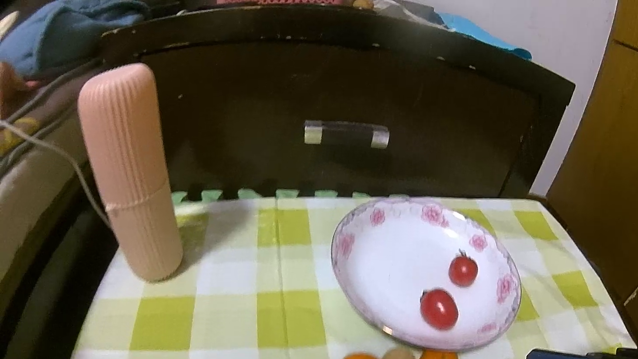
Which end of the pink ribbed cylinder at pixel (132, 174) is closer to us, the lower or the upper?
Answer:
upper
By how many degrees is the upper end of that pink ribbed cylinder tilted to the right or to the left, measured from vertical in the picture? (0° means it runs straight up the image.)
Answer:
11 degrees left
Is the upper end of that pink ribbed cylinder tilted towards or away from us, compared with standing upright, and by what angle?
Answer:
0 degrees
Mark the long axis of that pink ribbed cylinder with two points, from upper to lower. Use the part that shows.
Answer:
(119, 67) and (161, 280)
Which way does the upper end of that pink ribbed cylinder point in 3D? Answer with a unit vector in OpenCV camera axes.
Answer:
x=0.13, y=-0.86, z=-0.50
